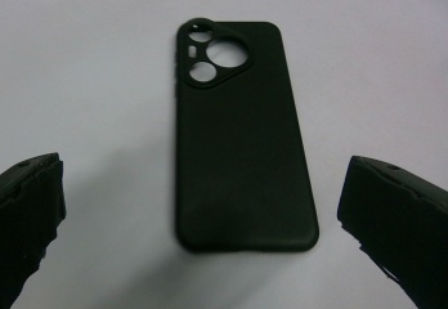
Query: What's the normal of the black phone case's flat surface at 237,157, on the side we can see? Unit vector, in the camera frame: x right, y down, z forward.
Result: (0.15, -0.41, -0.90)
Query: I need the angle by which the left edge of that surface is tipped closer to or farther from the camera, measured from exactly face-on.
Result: Closer to the camera by 12 deg
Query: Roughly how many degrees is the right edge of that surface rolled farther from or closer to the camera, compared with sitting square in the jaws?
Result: Closer to the camera by 1 deg
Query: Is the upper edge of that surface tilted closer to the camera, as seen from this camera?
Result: Nope
